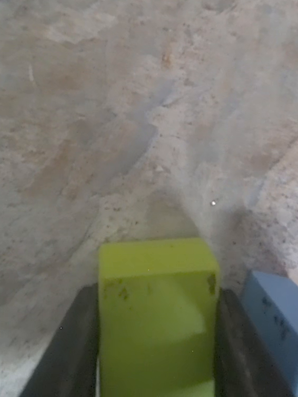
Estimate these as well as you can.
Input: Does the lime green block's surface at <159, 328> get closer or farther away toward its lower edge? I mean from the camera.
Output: Farther away
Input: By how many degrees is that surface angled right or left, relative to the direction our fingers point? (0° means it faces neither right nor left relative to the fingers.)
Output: Right by 7°
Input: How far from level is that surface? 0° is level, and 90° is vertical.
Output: 8°
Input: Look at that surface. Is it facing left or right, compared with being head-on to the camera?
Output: Right
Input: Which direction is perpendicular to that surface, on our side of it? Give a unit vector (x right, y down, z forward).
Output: x=0.12, y=0.26, z=-0.96
